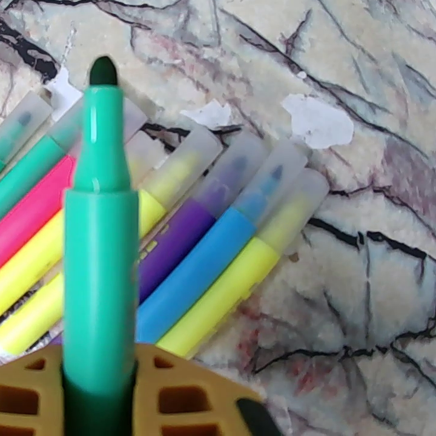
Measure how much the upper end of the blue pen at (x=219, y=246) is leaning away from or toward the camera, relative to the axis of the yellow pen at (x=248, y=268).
2 degrees toward

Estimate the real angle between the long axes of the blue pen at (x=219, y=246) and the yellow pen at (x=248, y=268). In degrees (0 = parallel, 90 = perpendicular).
2 degrees

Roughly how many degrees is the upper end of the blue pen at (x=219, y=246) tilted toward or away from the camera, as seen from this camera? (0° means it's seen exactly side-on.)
4 degrees away

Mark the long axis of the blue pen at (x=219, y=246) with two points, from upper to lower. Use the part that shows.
(x=296, y=147) and (x=134, y=338)

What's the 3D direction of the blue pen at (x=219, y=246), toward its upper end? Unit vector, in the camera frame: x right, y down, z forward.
[0.64, -0.76, 0.11]

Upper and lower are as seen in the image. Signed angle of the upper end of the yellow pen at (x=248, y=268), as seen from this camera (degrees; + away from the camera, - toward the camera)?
6

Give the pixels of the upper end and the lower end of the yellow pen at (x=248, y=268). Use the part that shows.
(x=320, y=174) and (x=166, y=354)

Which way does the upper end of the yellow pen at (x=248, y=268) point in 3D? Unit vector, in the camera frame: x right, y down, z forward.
[0.65, -0.75, 0.14]

